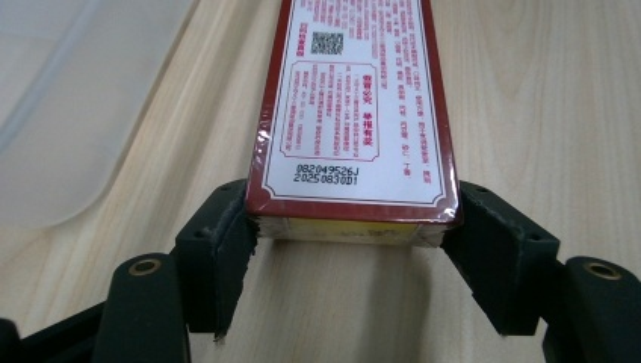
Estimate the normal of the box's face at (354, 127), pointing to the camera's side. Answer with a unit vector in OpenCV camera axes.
x=-0.02, y=-0.42, z=-0.91

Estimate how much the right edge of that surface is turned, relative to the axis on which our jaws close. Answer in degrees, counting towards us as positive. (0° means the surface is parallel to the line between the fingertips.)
1

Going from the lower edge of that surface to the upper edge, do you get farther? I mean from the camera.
yes

